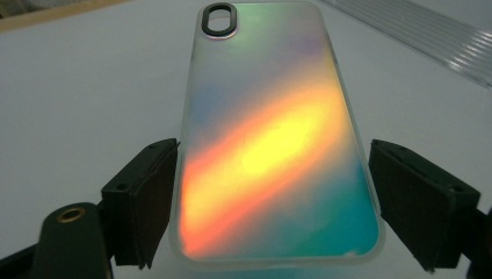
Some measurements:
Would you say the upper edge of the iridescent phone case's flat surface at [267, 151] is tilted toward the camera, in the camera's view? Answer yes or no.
No
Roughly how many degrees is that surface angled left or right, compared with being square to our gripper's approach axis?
2° left
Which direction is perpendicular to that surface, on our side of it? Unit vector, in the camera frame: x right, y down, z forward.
x=-0.03, y=-0.42, z=-0.91
